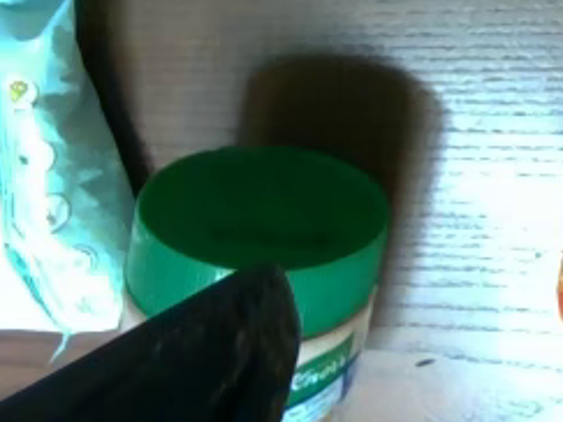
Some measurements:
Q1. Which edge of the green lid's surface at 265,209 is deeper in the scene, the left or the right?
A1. the right edge

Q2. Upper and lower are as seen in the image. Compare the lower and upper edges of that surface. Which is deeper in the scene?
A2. the upper edge

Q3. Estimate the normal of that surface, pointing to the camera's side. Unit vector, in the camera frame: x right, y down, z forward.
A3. [0.15, -0.79, -0.60]

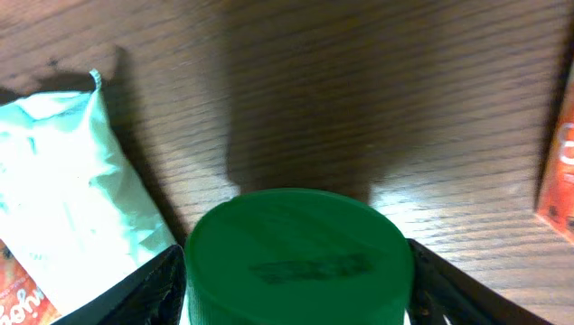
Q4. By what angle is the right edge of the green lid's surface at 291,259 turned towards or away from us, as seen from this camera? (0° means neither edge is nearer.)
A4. 4 degrees away from us

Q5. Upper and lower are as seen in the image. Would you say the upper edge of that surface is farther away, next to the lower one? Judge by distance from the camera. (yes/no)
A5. yes

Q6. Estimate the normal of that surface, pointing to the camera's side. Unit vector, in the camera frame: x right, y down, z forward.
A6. [0.04, -0.83, -0.55]

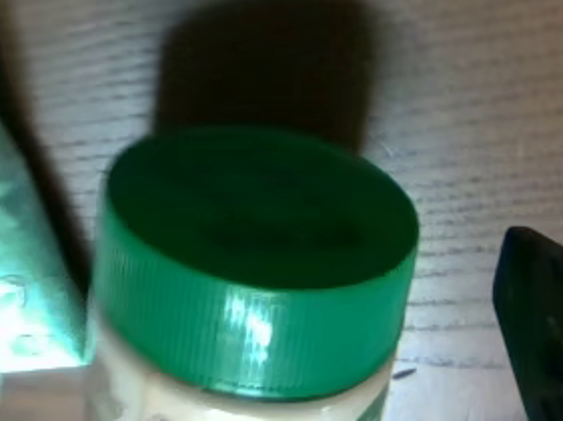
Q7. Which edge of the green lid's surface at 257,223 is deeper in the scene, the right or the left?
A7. the right edge

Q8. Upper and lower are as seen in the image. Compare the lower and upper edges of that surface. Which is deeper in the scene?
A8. the upper edge

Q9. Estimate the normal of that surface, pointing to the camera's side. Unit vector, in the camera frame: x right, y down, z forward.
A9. [0.16, -0.81, -0.57]

